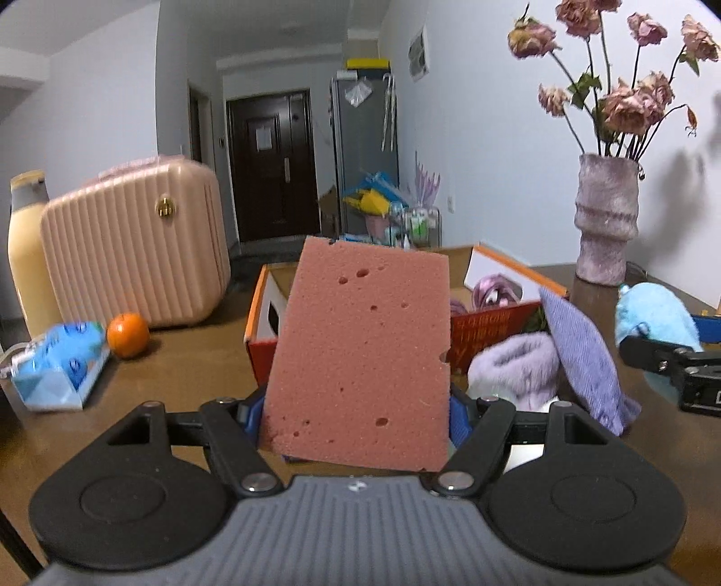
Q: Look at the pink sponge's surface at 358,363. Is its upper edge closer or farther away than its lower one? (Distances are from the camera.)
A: farther away
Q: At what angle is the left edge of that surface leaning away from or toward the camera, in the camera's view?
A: 3 deg toward the camera
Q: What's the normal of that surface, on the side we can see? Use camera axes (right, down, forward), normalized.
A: [0.06, -0.52, -0.85]
